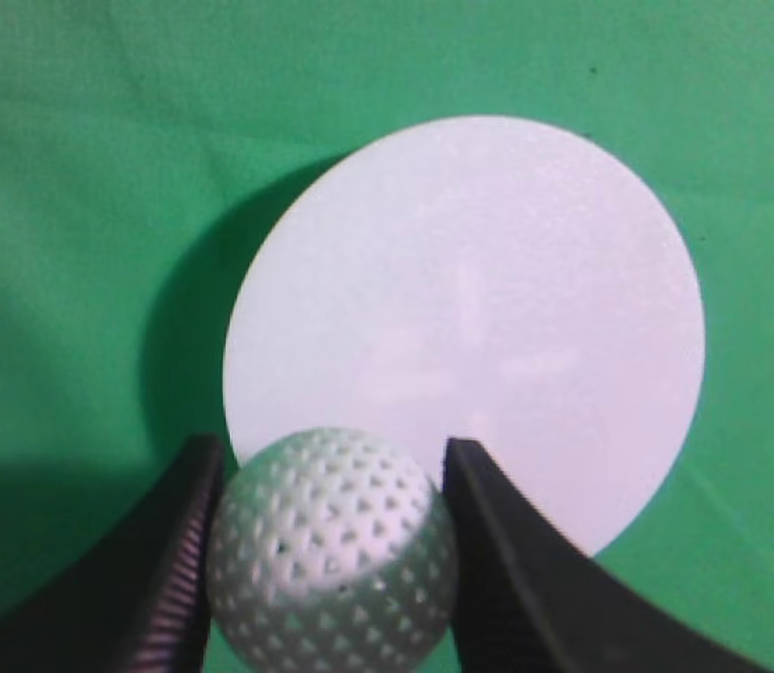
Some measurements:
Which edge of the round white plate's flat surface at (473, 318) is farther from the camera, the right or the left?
Right

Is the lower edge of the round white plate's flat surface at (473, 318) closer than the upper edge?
No

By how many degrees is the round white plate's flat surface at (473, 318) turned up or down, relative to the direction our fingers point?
Up by 11 degrees

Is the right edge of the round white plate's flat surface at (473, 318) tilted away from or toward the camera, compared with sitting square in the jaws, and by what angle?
Away by 6 degrees

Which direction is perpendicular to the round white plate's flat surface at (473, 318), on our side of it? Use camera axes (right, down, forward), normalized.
(0.19, 0.21, -0.96)

